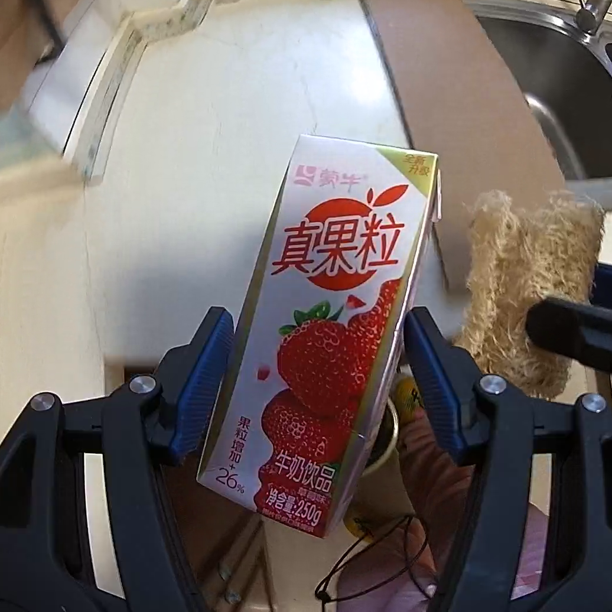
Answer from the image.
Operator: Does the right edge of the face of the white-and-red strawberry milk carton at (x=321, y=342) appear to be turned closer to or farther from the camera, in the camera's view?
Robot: closer to the camera
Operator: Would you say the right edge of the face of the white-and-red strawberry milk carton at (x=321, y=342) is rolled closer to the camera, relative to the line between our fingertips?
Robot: yes
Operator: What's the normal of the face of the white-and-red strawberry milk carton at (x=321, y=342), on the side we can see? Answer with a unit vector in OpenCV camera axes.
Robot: (-0.25, -0.12, -0.96)
